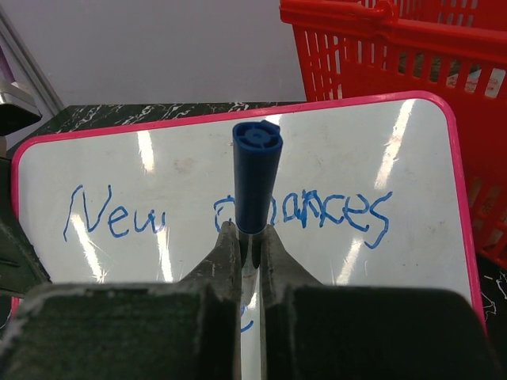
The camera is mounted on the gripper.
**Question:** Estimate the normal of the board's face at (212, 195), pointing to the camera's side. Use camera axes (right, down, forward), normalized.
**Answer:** [-0.12, -0.09, -0.99]

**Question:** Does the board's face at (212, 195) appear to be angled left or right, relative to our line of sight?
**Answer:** Left

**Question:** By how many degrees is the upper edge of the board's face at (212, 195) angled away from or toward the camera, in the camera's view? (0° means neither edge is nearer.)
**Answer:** Away by 4°

